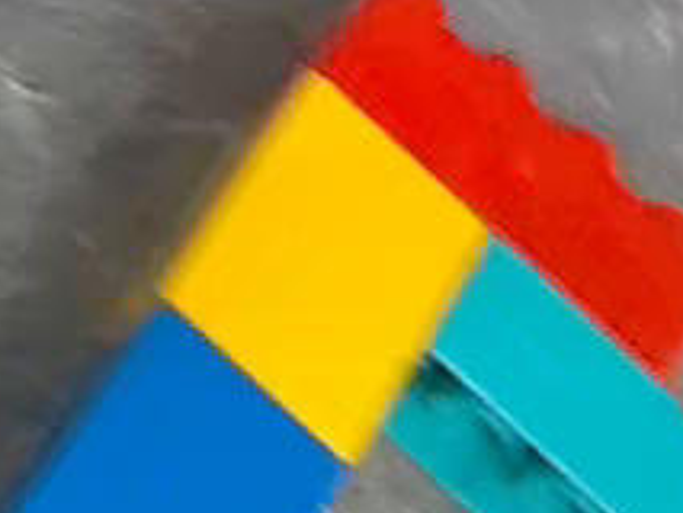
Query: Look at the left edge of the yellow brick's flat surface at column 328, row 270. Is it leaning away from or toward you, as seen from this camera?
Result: toward
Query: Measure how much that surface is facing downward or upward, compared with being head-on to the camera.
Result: up by 15°
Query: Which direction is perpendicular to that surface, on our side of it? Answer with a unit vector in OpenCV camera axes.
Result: [0.38, -0.25, -0.89]
